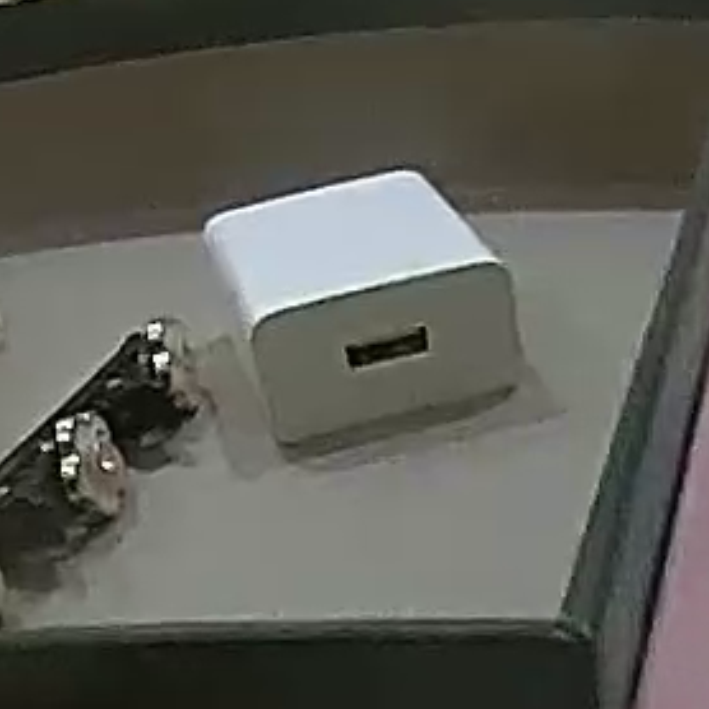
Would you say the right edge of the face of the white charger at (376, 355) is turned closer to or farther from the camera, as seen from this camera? farther from the camera
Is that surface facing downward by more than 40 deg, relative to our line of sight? no
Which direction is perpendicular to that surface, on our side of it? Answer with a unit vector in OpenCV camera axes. (0.22, 0.30, -0.93)
